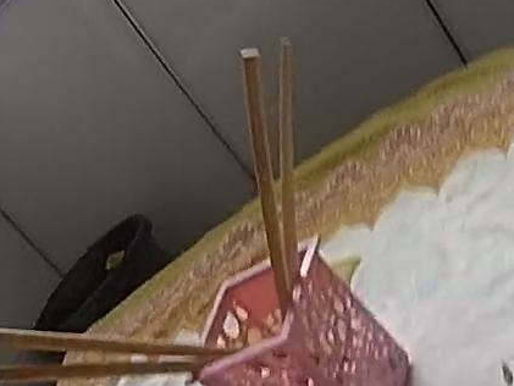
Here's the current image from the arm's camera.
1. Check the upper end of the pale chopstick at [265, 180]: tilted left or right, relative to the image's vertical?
left
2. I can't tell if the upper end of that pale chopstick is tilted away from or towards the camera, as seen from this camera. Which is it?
towards
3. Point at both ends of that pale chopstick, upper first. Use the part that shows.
[249, 48] and [288, 312]
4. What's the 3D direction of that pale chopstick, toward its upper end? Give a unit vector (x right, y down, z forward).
[-0.16, -0.92, -0.36]
